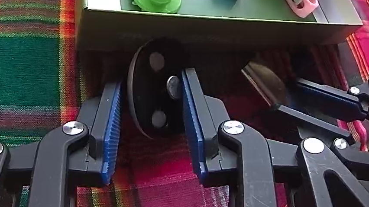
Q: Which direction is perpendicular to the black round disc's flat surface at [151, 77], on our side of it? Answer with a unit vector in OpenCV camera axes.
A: [0.59, -0.12, -0.80]
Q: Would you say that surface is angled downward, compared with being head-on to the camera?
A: No
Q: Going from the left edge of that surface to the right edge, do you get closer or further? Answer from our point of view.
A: Further
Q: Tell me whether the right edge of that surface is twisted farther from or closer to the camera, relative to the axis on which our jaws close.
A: Farther from the camera
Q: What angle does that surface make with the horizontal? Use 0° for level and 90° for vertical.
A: 14 degrees
